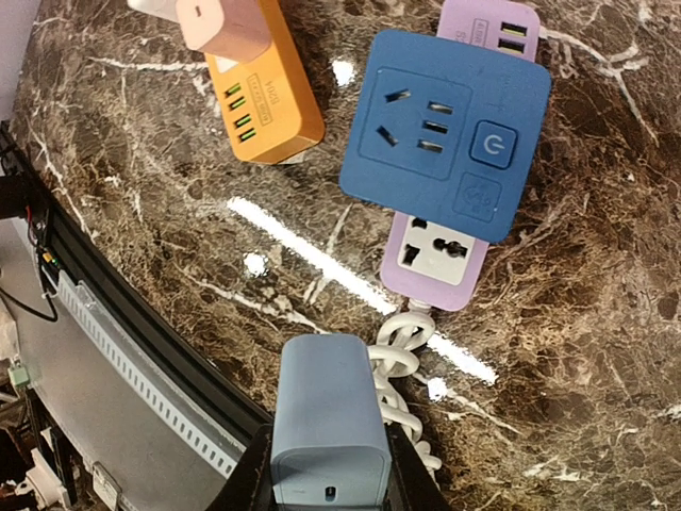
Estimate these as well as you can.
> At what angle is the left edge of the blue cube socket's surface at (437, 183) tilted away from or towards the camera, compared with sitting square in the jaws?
away by 23 degrees
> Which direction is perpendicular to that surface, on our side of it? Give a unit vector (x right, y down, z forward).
x=-0.37, y=0.21, z=-0.90
